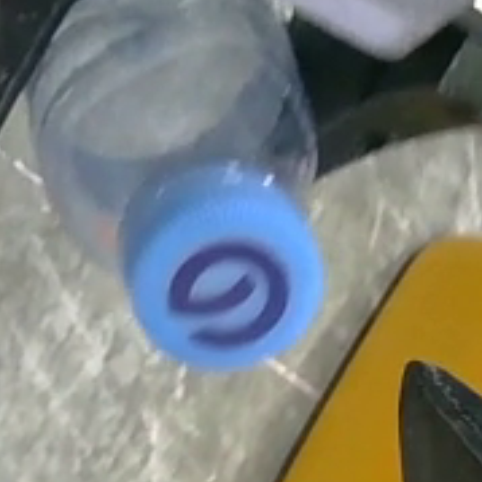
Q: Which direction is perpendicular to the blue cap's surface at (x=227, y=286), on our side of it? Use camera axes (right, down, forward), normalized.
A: (0.13, 0.40, -0.91)
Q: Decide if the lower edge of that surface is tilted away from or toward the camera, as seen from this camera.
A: away
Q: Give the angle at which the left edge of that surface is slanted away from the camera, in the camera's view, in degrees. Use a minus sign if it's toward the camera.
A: -8
